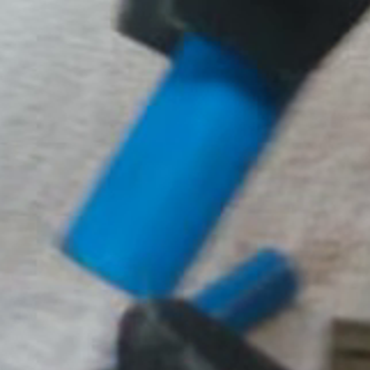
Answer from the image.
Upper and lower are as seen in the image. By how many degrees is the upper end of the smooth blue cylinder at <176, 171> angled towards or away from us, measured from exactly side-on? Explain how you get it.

Ends: upper <251, 63>; lower <103, 278>
Axis, lower to upper (right, down, forward): x=0.56, y=-0.83, z=-0.02
Result: Towards us by 1 degree

